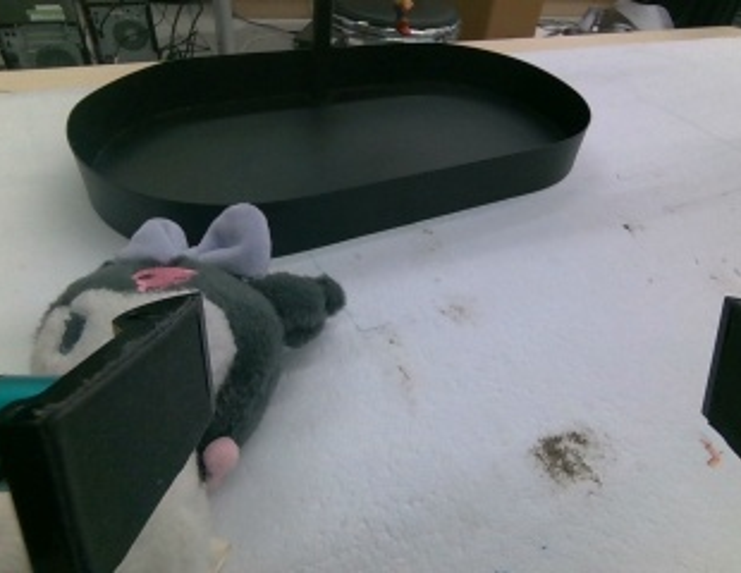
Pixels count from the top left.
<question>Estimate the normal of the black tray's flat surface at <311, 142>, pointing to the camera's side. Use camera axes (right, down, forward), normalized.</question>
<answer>(0.08, -0.71, -0.70)</answer>
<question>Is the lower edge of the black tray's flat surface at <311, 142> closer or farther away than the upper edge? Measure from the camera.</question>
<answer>Closer.</answer>
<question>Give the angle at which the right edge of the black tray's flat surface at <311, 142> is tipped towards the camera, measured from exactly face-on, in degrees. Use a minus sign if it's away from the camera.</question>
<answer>-3</answer>
